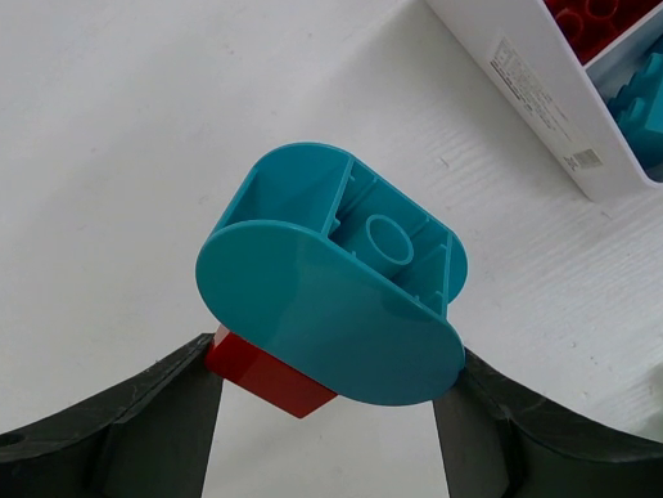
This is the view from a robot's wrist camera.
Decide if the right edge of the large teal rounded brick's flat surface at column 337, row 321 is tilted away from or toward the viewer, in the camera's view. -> Toward the viewer
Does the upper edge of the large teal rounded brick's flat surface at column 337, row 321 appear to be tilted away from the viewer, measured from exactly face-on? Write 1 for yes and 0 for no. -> 0
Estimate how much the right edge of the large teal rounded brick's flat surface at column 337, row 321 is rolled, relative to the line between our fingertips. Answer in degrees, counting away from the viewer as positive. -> -12
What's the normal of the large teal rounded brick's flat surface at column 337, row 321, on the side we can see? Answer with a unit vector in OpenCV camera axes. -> [-0.22, 0.63, -0.75]
